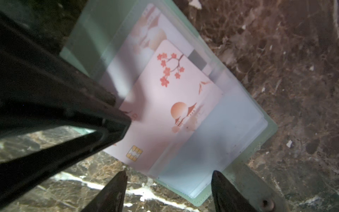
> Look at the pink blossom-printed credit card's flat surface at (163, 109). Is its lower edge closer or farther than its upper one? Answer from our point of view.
farther
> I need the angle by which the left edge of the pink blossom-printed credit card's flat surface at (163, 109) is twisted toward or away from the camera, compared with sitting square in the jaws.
6 degrees toward
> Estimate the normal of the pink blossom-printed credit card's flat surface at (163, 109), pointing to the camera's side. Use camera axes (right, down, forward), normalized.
[0.13, 0.26, -0.96]
